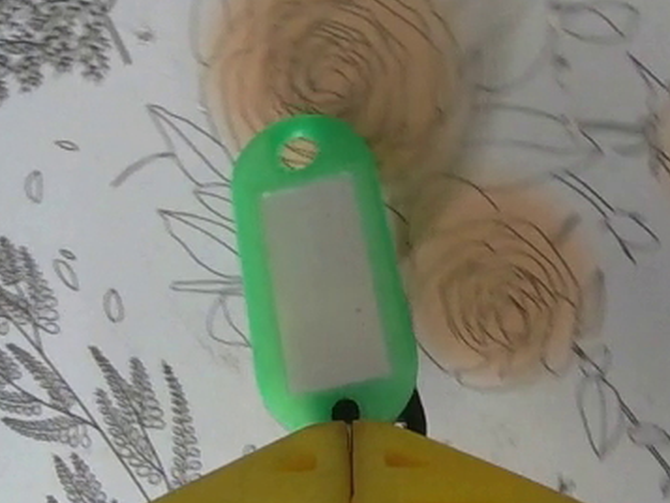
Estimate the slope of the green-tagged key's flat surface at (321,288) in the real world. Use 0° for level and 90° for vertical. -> 20°
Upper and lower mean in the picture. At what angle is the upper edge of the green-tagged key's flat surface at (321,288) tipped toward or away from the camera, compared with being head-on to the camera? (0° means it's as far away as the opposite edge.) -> 6° away
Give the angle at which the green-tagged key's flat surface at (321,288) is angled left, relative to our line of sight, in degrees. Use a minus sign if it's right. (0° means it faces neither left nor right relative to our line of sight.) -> 7
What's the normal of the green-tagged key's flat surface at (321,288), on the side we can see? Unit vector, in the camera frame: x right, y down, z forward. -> x=-0.11, y=-0.15, z=-0.98
